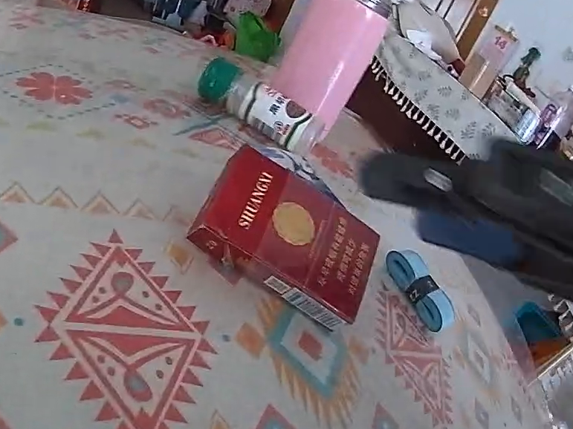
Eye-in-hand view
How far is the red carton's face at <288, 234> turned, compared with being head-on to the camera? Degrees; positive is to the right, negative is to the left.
29
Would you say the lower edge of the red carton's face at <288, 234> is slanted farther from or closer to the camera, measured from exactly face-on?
closer
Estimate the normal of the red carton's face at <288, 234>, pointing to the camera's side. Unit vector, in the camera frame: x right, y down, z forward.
(0.44, -0.41, -0.80)
